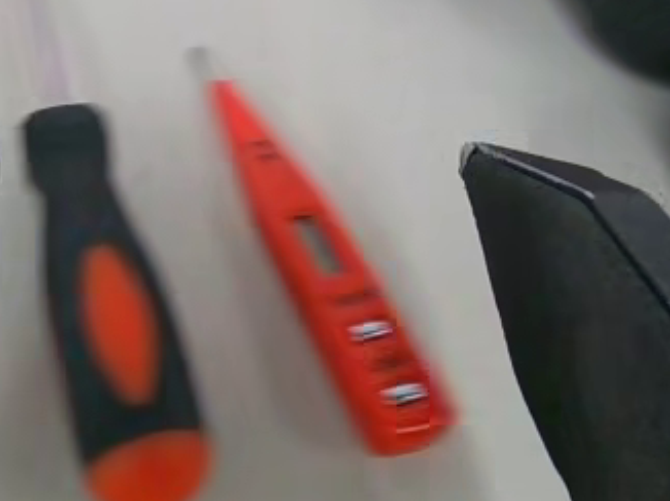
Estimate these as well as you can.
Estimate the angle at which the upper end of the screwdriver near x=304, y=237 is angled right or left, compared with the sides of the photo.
29 degrees left.
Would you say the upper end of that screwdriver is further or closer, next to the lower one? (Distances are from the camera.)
Further.
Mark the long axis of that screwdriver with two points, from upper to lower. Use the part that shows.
x=197, y=46 and x=422, y=447
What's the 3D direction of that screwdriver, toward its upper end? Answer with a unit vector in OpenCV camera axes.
x=-0.42, y=-0.74, z=0.53
